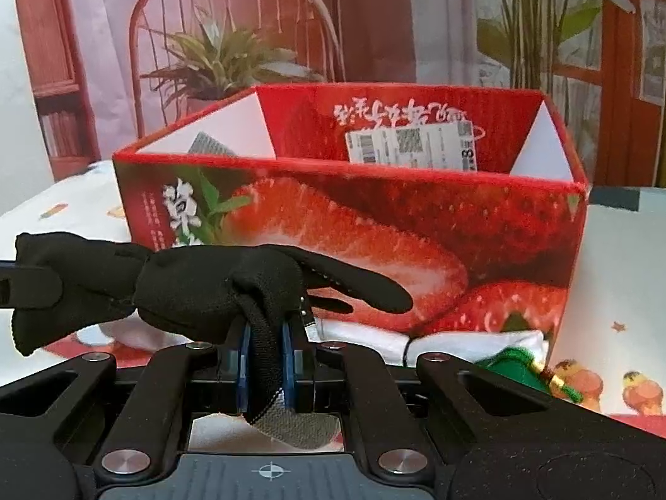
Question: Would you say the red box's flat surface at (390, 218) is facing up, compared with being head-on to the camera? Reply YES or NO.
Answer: NO

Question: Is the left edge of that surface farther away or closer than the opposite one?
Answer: farther away

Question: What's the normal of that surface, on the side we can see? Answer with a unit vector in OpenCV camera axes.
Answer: [-0.34, 0.49, -0.80]

